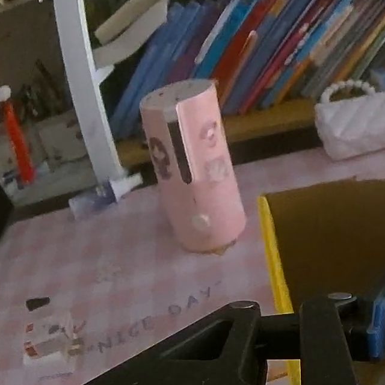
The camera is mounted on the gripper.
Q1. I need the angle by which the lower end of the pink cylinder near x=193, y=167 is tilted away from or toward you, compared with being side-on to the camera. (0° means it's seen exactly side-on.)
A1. 24 degrees away.

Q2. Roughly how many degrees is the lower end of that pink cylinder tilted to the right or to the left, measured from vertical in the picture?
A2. 12 degrees right.

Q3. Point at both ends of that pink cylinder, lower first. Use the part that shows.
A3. x=214, y=251 and x=178, y=82

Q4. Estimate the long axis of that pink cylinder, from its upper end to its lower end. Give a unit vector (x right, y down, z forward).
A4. x=0.22, y=0.87, z=0.44

